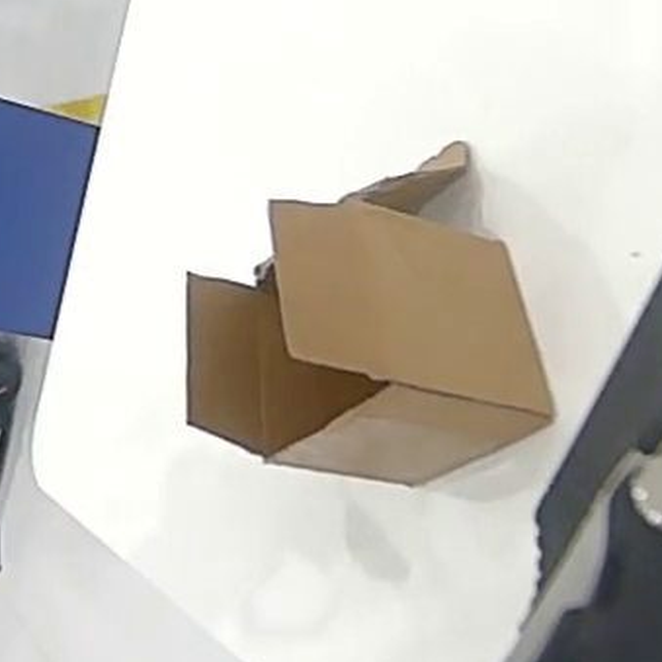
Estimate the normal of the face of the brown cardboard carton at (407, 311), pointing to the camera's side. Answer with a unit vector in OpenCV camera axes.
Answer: x=0.52, y=-0.44, z=-0.74
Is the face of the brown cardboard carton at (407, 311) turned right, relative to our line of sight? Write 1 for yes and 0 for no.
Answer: 1
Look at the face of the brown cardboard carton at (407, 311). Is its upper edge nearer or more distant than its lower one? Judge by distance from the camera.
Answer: more distant
